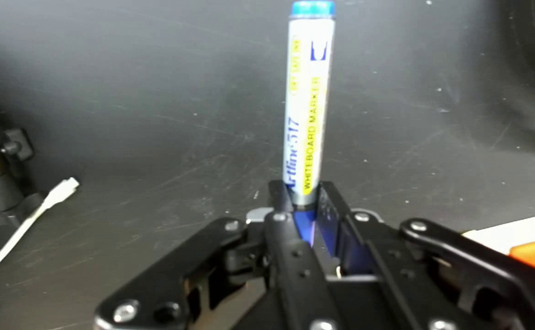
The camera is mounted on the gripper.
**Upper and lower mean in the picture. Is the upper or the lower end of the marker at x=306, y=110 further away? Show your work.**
Ends: lower x=301, y=208; upper x=311, y=0
Axis, upper to lower (right, down, forward): [0.00, 0.92, 0.39]
Result: lower

